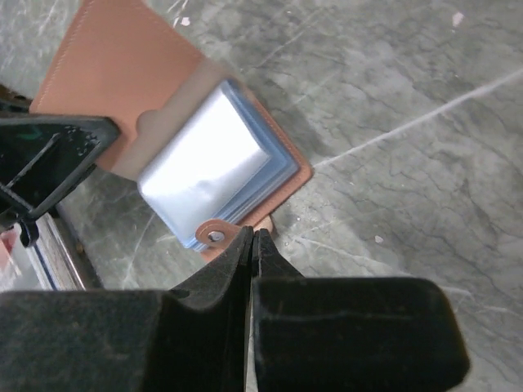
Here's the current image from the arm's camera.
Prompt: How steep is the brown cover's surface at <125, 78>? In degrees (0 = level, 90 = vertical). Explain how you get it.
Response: Normal (right, down, forward): (0.11, 0.67, -0.74)
Up: (-0.57, 0.08, -0.81)
Result: 54 degrees

